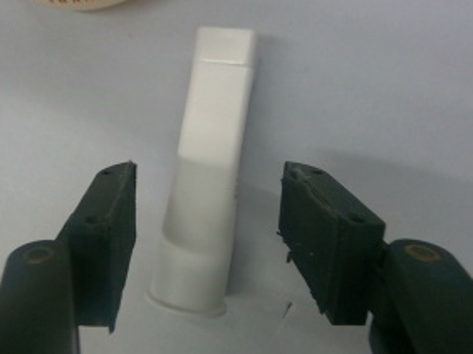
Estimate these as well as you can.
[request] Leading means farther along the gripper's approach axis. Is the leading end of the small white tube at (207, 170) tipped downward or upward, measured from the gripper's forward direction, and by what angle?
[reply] 72° up
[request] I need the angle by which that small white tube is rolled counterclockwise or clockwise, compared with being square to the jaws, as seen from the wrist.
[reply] 7° CW
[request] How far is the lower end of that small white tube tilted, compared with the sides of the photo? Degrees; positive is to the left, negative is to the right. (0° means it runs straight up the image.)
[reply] 7
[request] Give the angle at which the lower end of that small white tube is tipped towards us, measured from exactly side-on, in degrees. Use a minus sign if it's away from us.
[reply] 1
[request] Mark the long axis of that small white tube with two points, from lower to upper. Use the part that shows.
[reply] (189, 312) and (226, 27)
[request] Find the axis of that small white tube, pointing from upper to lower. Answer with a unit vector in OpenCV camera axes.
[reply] [-0.13, 0.99, -0.01]
